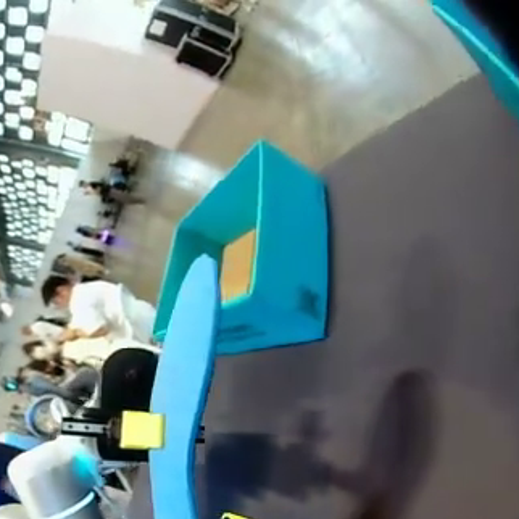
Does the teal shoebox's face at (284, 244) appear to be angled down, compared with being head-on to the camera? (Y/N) N
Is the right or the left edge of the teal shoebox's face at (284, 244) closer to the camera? left
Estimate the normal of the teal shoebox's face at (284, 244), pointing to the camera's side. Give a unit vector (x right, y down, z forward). x=0.61, y=-0.34, z=-0.72
